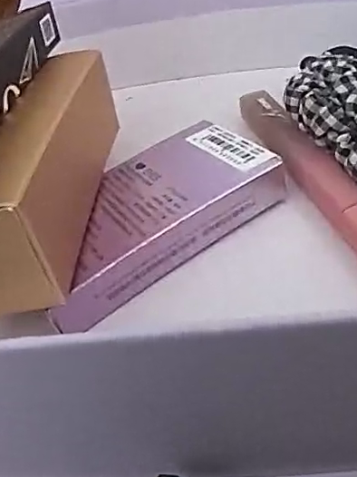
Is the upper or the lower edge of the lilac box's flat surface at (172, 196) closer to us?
the lower edge
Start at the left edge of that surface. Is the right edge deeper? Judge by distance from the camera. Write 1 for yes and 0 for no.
0
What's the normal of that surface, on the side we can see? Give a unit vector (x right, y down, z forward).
[-0.25, -0.74, -0.62]
